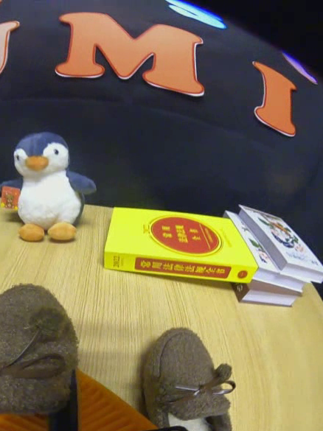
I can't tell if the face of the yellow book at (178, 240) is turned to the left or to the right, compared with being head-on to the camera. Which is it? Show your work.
Normal (right, down, forward): x=0.13, y=-0.87, z=-0.47
Result: right

